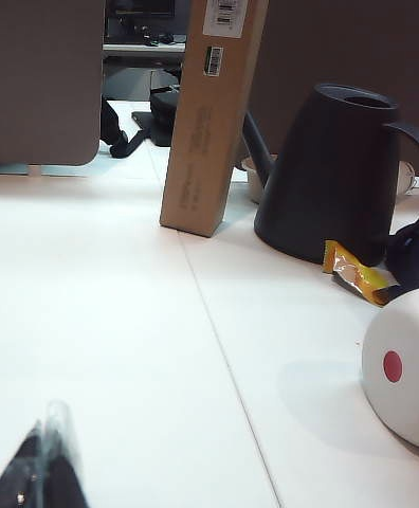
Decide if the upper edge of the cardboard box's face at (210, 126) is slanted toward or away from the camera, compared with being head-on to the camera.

toward the camera

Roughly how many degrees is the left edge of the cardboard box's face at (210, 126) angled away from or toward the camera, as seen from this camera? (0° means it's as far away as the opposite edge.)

away from the camera by 12 degrees

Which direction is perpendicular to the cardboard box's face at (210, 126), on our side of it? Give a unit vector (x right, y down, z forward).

[-0.22, 0.38, -0.90]

